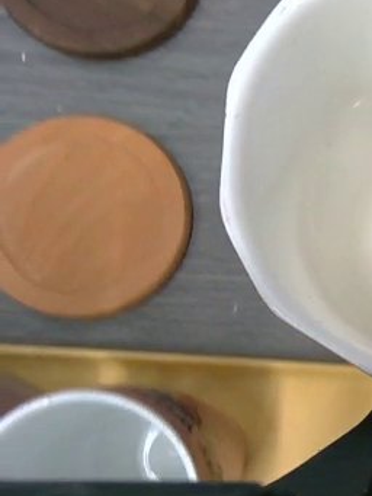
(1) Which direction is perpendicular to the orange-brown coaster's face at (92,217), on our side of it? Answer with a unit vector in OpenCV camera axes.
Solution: x=-0.34, y=-0.19, z=-0.92
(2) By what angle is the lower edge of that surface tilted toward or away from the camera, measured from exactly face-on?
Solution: 15° toward
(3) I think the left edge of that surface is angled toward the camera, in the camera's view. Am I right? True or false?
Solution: False
